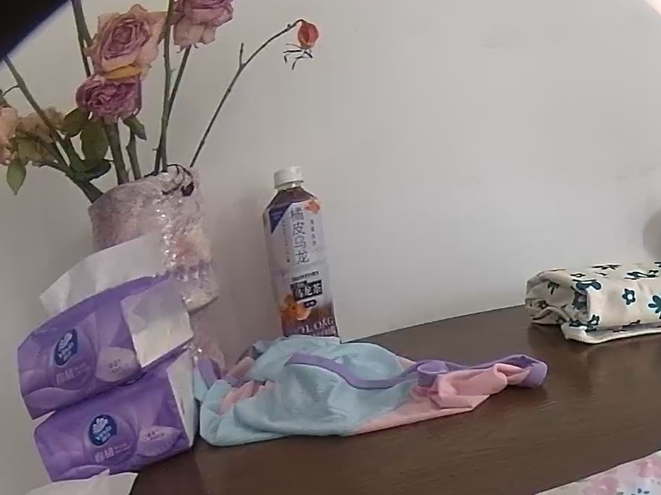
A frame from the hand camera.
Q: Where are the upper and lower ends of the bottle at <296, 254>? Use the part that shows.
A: <287, 167> and <311, 342>
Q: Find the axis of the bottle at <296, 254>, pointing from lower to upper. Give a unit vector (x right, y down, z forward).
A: [-0.18, -0.98, 0.01]
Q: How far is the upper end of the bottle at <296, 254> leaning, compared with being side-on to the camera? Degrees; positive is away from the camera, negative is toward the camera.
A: 1
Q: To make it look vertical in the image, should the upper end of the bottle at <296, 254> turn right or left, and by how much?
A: Turn it 8° right
